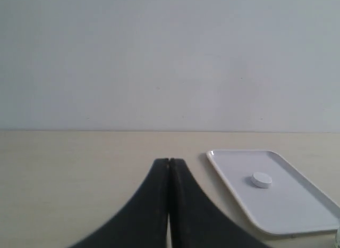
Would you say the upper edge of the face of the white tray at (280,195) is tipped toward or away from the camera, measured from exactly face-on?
away

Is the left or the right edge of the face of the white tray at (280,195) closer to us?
left

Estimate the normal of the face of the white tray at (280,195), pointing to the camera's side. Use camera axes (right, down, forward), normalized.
[0.12, -0.91, -0.39]

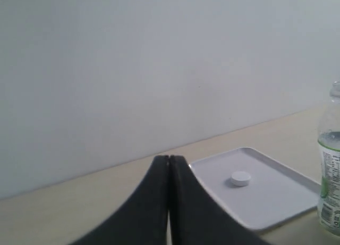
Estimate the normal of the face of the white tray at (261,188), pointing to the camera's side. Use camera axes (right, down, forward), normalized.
[-0.12, -0.94, -0.31]

